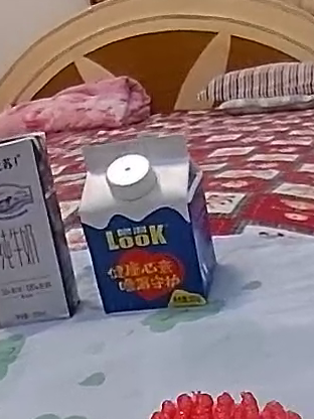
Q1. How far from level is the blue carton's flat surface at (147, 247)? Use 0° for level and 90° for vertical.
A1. 86 deg

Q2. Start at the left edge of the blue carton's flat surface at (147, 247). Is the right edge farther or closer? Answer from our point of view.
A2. closer

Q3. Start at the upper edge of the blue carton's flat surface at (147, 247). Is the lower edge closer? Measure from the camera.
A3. no

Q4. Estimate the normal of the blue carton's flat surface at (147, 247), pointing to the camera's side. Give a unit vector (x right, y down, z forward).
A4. [-0.15, 0.28, -0.95]

